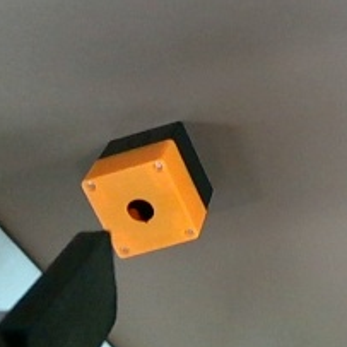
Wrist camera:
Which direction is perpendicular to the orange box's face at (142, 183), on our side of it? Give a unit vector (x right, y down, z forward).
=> [-0.24, 0.53, -0.81]
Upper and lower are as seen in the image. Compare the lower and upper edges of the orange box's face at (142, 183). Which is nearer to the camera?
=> Upper.
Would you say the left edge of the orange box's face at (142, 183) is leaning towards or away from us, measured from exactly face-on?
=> Away.
